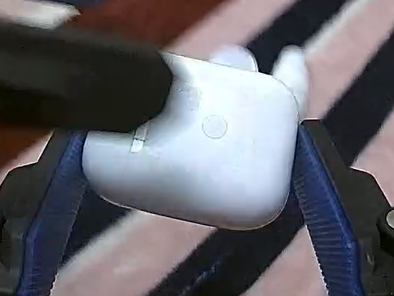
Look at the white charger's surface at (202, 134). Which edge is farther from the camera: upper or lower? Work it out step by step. Normal (right, down, forward): (-0.04, -0.37, -0.93)
Result: upper
